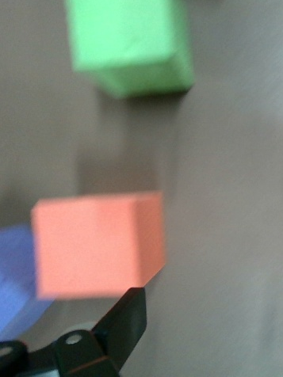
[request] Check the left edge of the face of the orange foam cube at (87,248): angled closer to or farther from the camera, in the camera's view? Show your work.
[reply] Normal (right, down, forward): (-0.34, 0.03, -0.94)
Result: farther
